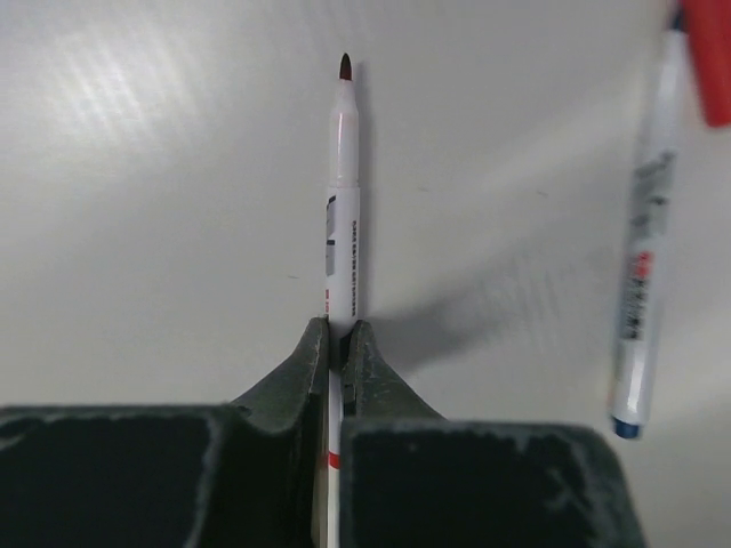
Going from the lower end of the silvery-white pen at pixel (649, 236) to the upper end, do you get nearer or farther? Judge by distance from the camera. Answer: nearer
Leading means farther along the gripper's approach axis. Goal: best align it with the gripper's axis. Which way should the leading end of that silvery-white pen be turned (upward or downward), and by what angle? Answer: turn it downward by 57 deg
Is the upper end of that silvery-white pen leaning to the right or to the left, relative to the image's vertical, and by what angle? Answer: to the right by 7 deg
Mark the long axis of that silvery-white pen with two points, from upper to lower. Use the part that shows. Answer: (676, 10) and (624, 437)
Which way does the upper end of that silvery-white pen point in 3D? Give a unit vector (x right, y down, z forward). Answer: x=-0.07, y=-0.96, z=-0.28
